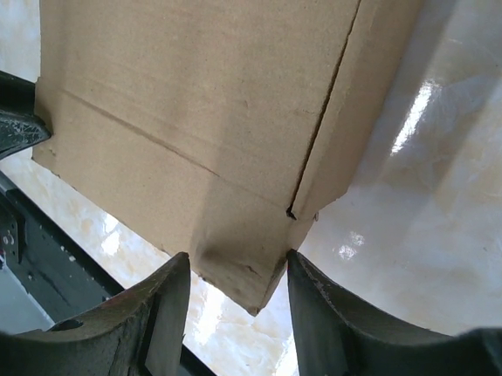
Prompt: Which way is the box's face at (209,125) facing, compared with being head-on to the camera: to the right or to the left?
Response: left

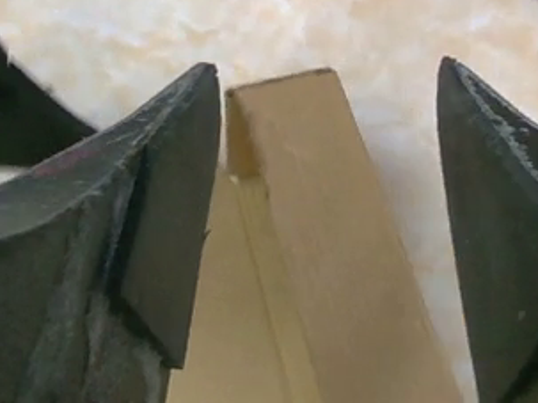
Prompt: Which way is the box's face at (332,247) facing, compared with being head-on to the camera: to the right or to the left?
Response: right

